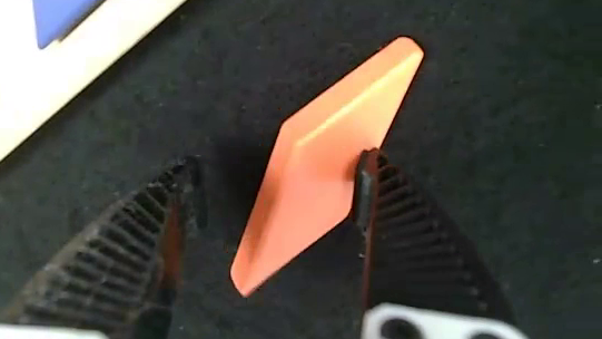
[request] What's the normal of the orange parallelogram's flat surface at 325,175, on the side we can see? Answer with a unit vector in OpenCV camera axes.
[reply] (0.42, 0.62, -0.66)
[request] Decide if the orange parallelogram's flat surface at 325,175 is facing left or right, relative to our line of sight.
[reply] Right
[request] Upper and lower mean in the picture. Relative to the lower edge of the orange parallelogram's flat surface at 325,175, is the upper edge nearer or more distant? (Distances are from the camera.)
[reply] Nearer
